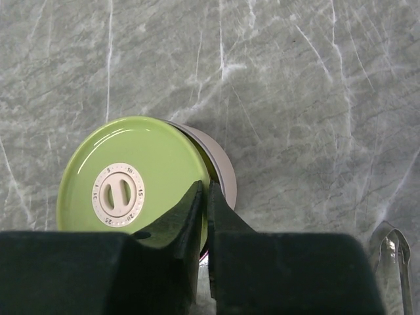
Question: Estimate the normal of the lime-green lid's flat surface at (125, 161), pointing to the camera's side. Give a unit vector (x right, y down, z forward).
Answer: x=-0.32, y=-0.09, z=-0.94

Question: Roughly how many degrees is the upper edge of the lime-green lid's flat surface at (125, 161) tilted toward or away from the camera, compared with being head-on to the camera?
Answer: away by 6°

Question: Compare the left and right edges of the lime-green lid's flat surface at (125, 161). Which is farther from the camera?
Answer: left

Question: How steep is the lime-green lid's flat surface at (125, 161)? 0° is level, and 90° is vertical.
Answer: 8°

